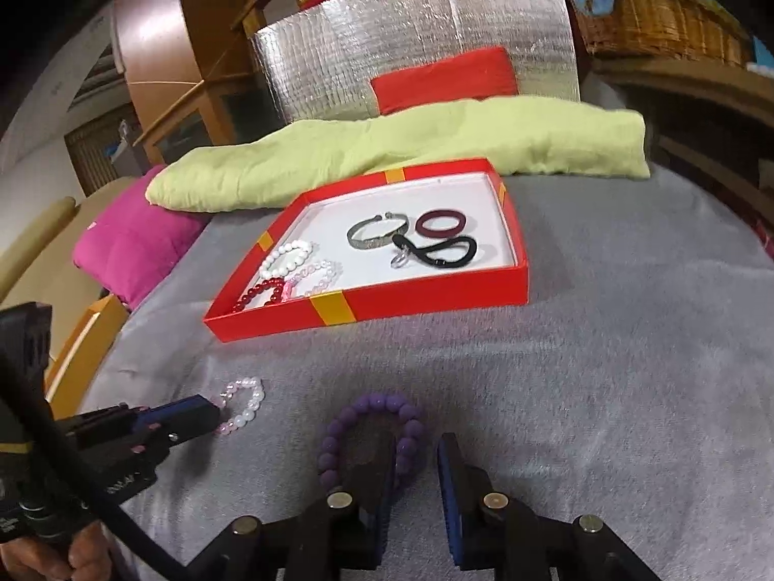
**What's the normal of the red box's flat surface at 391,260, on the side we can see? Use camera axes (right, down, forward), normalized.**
[-0.27, -0.78, -0.57]

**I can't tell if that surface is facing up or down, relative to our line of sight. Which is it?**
up

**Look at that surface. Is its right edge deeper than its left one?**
no

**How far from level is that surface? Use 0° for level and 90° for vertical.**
2°

